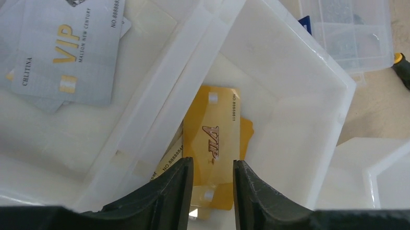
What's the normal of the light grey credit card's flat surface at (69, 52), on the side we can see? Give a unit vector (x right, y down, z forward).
x=0.40, y=-0.03, z=-0.92
